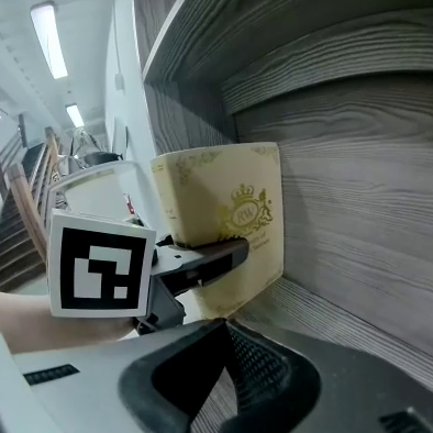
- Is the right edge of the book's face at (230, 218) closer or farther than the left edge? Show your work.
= Normal (right, down, forward): [0.51, 0.17, -0.85]
Result: farther
